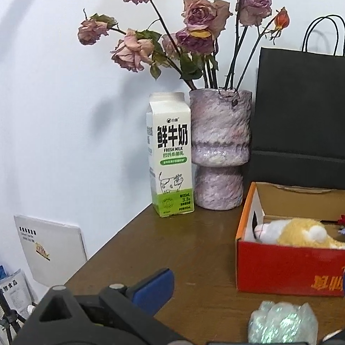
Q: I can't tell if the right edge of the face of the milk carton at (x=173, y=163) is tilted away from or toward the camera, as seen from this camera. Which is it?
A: Away from the camera.
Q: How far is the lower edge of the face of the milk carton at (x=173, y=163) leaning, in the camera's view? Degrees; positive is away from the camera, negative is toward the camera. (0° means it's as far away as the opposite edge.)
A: 11
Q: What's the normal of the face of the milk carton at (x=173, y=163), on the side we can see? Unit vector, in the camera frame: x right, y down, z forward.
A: (0.26, 0.21, -0.94)
